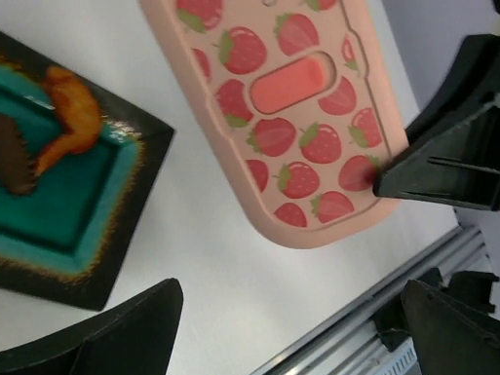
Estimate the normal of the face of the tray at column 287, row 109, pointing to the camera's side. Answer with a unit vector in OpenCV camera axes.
x=-0.08, y=0.28, z=-0.96
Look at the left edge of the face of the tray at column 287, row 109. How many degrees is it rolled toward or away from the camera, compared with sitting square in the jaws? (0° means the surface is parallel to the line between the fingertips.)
2 deg toward the camera
